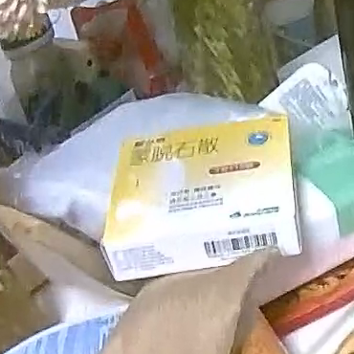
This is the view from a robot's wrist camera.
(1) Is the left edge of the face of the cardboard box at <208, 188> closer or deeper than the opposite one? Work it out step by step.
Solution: Normal (right, down, forward): [-0.22, -0.78, -0.58]
Result: deeper
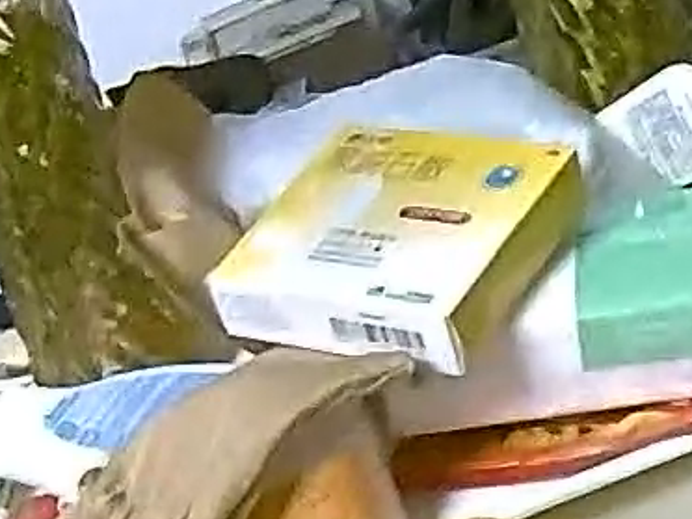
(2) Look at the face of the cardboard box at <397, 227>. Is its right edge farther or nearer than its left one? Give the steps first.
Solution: Normal (right, down, forward): [-0.30, -0.76, -0.58]
Result: nearer
